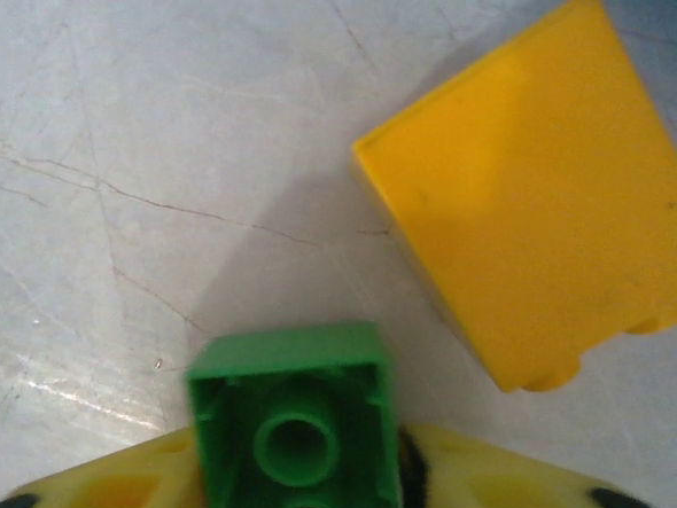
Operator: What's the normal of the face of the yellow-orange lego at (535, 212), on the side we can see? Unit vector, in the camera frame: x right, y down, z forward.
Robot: [-0.02, 0.12, -0.99]
